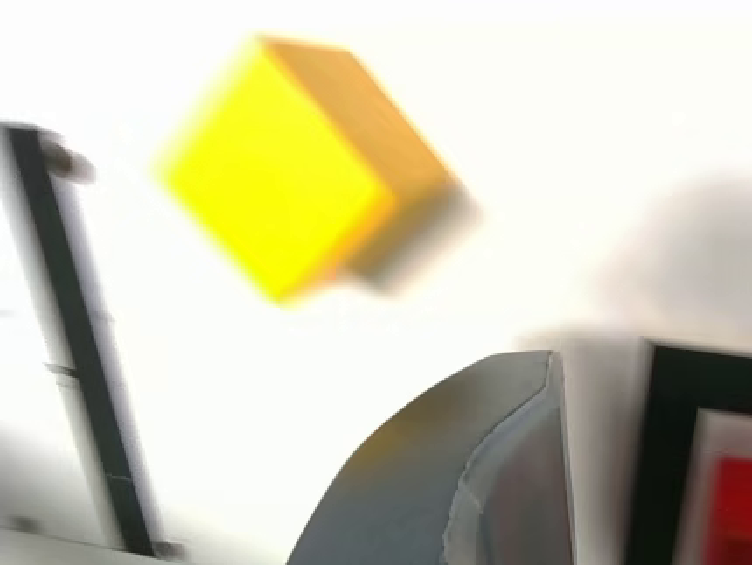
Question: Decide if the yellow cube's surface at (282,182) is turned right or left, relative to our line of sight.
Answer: Left.

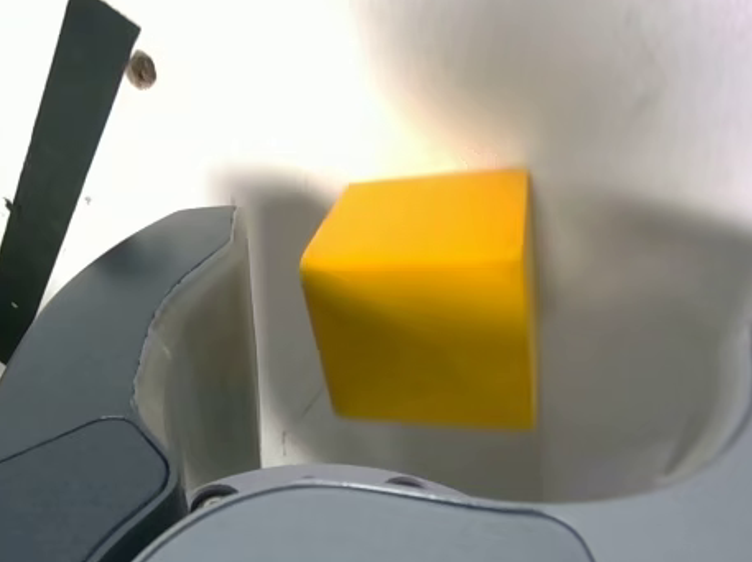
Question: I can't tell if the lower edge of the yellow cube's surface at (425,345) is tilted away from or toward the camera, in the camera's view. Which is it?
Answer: Away.

